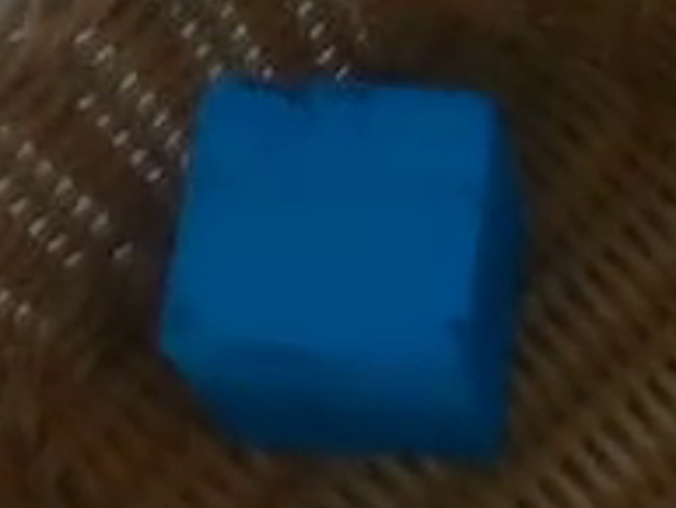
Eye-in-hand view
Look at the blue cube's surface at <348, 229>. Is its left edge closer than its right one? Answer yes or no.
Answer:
No.
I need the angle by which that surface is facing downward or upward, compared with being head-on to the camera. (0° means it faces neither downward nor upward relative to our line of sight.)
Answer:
Upward by 24 deg.
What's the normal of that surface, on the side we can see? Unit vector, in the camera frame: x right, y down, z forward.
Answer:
(-0.19, -0.39, -0.90)
